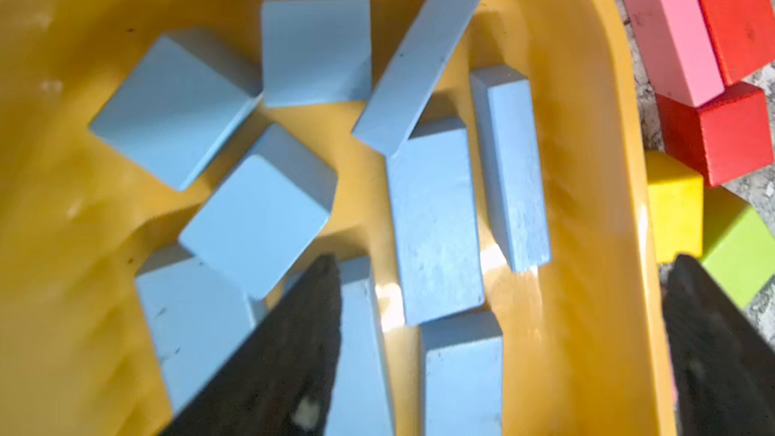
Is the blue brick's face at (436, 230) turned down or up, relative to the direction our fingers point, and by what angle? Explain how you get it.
Normal (right, down, forward): (0.06, 0.42, -0.90)
Fingers: (0.15, -0.75, 0.64)
Result: Up by 24 degrees
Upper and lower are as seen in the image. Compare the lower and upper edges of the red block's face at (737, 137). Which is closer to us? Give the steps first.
Normal (right, down, forward): (0.07, 0.45, -0.89)
Result: Upper
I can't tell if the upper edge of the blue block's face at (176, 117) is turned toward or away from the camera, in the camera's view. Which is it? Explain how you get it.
Normal (right, down, forward): (0.06, 0.43, -0.90)
Result: Toward
